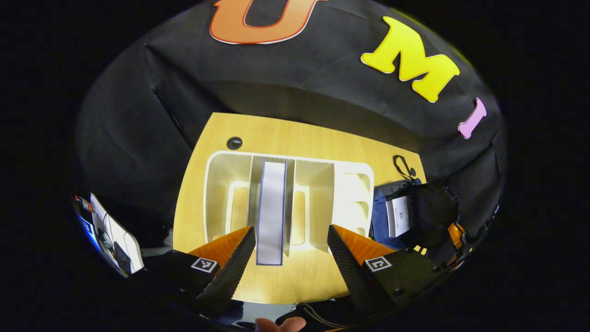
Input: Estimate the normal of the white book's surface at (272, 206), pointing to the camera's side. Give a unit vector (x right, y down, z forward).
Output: x=0.24, y=-0.41, z=-0.88
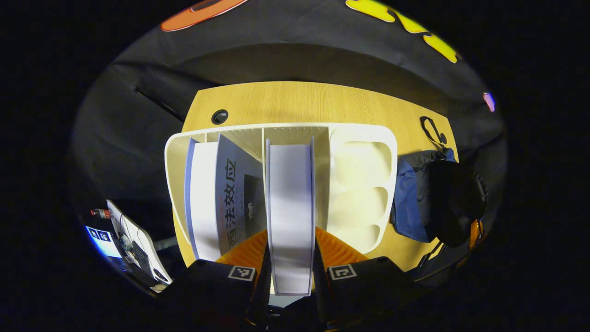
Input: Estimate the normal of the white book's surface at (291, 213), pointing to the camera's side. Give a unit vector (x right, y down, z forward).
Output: x=0.03, y=-0.16, z=-0.99
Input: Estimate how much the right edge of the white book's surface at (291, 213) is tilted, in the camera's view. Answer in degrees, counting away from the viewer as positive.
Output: 0
